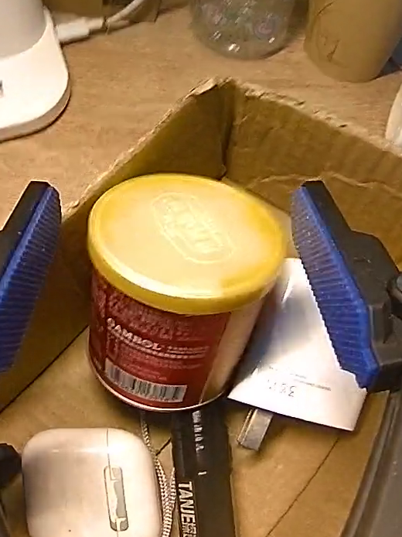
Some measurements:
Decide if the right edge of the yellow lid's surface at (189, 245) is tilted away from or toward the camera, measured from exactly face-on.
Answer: away from the camera
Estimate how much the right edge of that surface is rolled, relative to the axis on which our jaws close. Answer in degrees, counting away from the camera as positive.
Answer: 6
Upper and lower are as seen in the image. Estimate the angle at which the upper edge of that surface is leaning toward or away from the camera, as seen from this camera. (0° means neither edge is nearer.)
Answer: 42° away from the camera
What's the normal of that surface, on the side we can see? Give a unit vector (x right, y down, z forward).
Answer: x=0.14, y=-0.63, z=-0.77
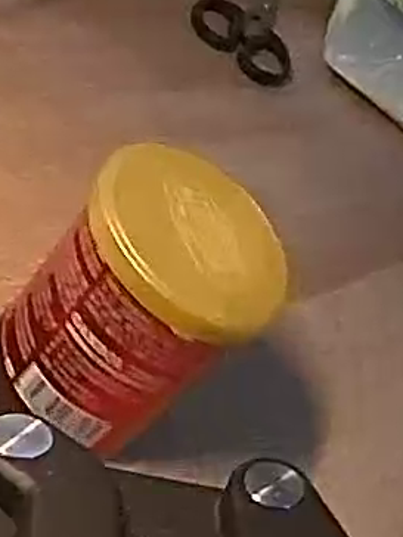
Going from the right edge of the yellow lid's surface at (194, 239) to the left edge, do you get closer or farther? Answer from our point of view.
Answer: closer
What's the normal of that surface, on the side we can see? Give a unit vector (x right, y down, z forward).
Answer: x=0.56, y=-0.59, z=-0.58
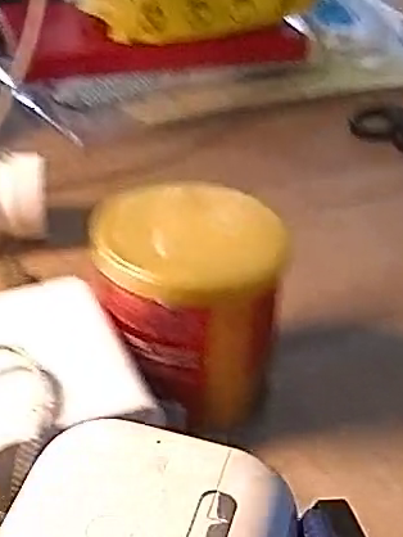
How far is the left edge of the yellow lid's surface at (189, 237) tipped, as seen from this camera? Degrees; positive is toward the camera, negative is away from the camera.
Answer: 2
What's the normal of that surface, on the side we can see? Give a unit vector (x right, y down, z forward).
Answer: x=0.03, y=-0.81, z=-0.59
